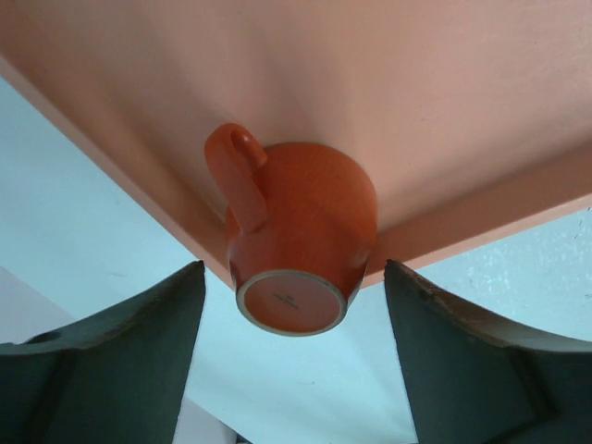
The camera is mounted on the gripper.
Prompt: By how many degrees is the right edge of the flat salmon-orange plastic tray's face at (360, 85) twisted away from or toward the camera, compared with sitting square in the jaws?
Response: toward by 6 degrees

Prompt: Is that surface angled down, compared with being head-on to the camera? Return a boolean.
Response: true

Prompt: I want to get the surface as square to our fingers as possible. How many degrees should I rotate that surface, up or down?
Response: turn it down by 11 degrees

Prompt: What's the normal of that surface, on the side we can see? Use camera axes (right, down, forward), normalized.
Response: (-0.10, 0.62, -0.77)

